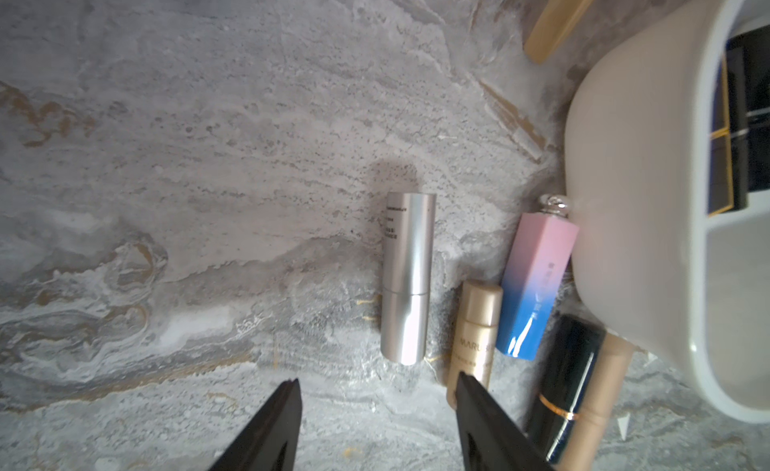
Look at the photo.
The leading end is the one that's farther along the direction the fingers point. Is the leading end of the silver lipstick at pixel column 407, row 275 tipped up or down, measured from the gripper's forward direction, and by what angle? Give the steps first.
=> Ends: upper column 412, row 192; lower column 400, row 364
Axis, lower to upper (right, down, forward): x=0.06, y=-0.99, z=-0.11
Fingers: x=-0.02, y=-0.45, z=0.89
Result: Up by 70°.
